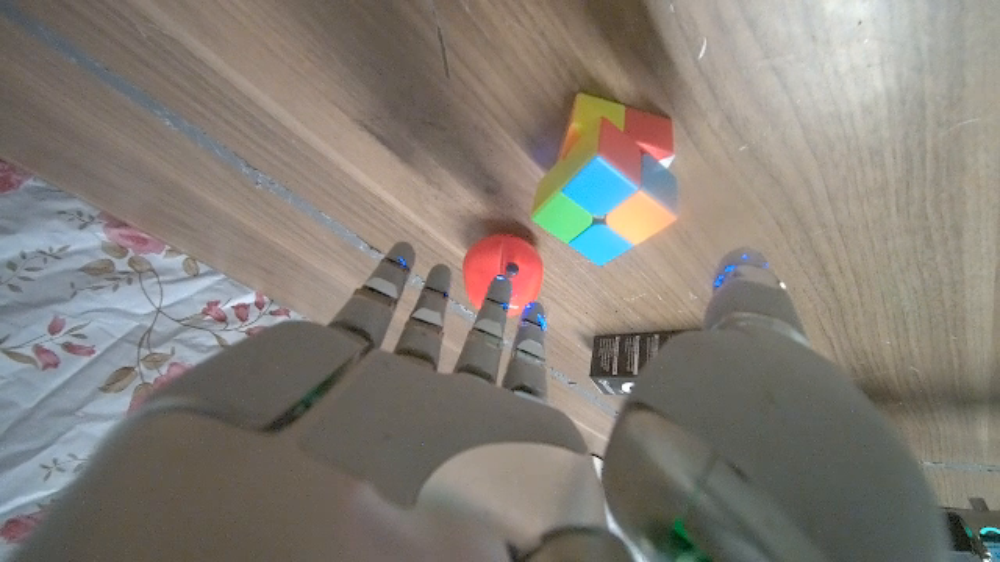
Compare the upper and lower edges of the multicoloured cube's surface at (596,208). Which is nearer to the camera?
The upper edge
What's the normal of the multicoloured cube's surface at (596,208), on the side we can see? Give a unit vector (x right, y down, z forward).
(-0.24, 0.80, -0.55)
